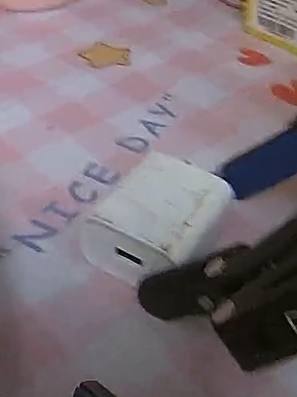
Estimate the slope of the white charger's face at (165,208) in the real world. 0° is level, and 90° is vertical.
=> 2 degrees
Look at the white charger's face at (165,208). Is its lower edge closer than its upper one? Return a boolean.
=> true
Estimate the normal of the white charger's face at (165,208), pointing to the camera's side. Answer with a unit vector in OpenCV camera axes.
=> (0.08, -0.74, -0.67)
